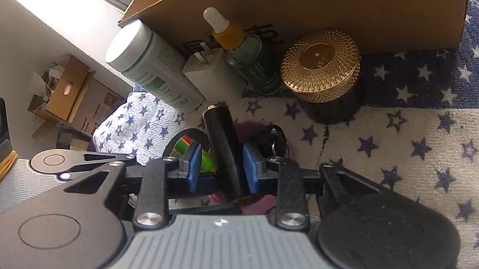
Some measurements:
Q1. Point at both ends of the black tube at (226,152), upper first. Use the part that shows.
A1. (217,103) and (235,200)

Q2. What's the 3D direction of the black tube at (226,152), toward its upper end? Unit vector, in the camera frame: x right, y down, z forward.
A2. [-0.19, -0.76, 0.62]

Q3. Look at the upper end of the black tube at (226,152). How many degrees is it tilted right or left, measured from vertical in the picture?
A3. Left by 11 deg.

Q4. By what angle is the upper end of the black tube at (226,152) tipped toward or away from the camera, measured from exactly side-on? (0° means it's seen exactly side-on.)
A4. Away by 37 deg.

